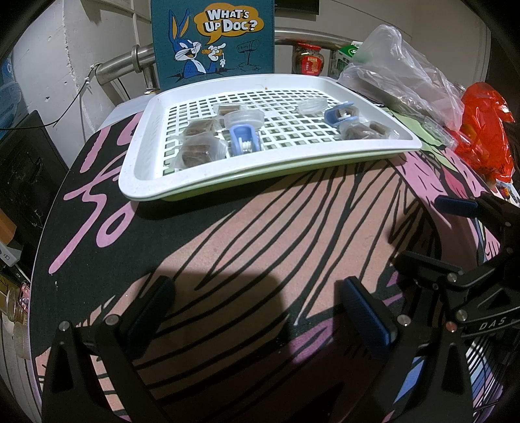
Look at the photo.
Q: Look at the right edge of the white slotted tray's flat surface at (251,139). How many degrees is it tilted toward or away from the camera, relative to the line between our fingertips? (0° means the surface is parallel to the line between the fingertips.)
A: 2° toward.
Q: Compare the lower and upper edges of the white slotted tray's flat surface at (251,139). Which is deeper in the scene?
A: Upper.
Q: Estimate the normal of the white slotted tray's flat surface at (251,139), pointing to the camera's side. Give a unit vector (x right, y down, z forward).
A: x=-0.02, y=-0.71, z=-0.71
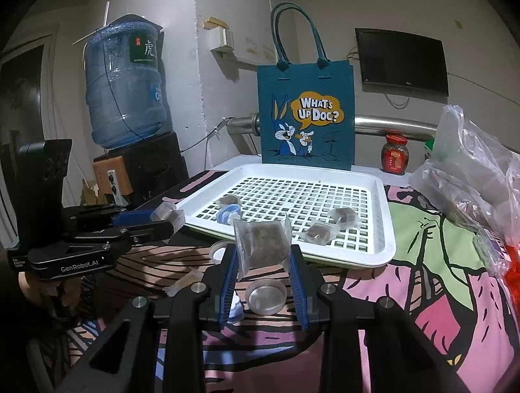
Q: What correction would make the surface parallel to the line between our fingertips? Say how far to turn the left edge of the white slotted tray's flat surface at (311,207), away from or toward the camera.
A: Turn it 5° toward the camera.
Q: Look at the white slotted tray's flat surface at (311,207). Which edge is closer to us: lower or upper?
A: Lower.
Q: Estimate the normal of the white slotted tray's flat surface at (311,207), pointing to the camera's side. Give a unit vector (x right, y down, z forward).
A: x=-0.09, y=-0.89, z=-0.44
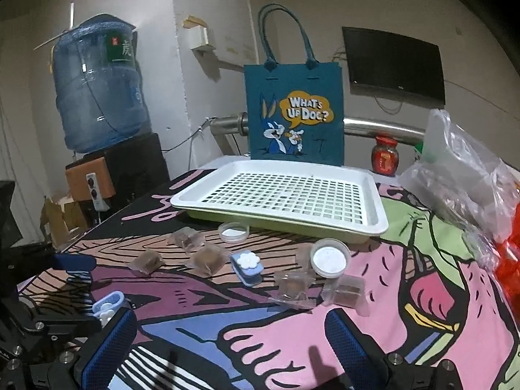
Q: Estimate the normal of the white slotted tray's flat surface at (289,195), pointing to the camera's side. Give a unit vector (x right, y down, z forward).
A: x=-0.04, y=-0.93, z=-0.38
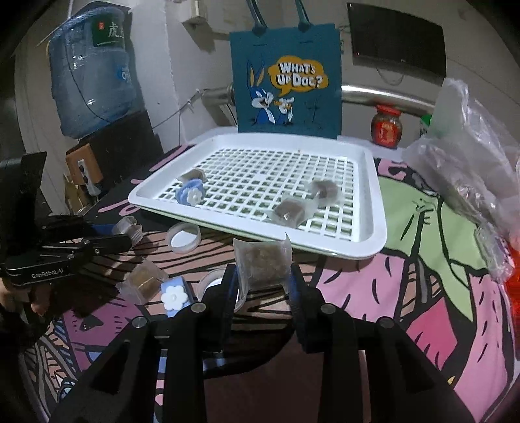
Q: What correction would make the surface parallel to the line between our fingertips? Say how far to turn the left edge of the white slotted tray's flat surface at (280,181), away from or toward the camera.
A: Turn it 5° toward the camera.
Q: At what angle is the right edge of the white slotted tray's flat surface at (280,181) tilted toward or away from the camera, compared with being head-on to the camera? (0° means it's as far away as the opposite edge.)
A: 3° toward.
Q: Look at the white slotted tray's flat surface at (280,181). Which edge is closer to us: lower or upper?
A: Lower.
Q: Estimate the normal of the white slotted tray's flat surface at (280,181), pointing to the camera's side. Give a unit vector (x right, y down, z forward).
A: x=-0.09, y=-0.78, z=-0.62
